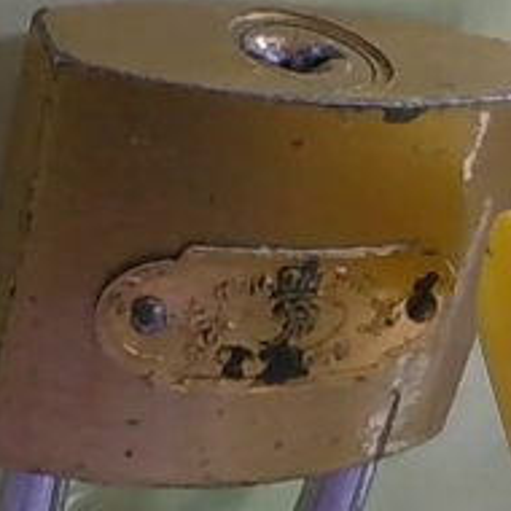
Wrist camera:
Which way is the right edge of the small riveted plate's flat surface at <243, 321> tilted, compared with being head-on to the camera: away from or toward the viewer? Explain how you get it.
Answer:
Normal (right, down, forward): [0.31, 0.60, -0.74]
Result: away
